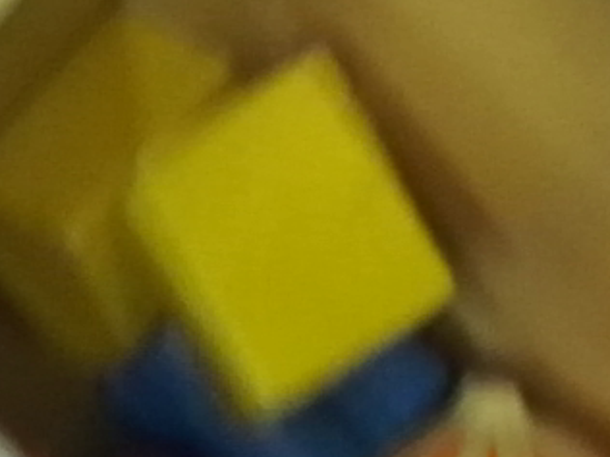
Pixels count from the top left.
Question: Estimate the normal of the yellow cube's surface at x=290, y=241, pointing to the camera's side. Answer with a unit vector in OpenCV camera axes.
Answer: [0.30, -0.21, -0.93]

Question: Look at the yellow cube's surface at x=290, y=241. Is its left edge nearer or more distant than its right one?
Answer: Nearer.

